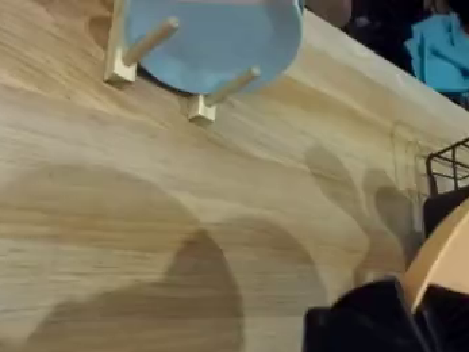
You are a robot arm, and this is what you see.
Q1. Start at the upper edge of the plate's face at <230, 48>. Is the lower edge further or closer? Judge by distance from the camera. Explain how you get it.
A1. Normal (right, down, forward): [0.06, 0.88, -0.47]
Result: Further.

